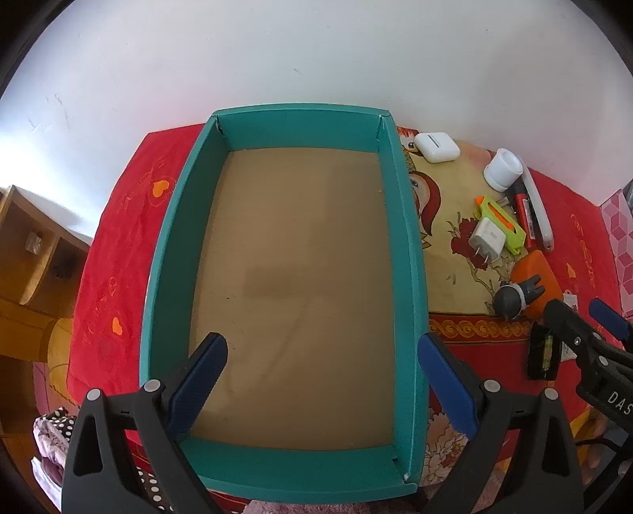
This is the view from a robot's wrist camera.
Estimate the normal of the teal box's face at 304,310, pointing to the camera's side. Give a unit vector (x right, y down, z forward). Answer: x=0.00, y=-0.36, z=-0.93
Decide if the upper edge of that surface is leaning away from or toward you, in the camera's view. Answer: Away
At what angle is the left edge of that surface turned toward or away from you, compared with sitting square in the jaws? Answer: 0 deg
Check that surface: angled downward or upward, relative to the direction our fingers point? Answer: Up
